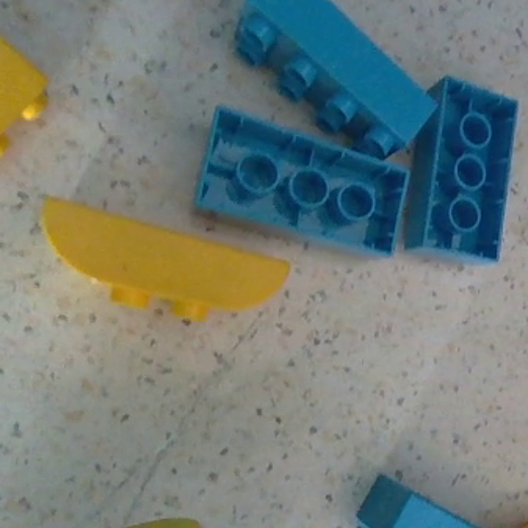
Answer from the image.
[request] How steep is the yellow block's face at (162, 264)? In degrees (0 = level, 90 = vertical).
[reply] 3°.
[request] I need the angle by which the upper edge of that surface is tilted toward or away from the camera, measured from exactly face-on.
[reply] Away by 2°.
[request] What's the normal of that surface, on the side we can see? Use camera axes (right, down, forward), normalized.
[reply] x=0.15, y=-0.03, z=-0.99
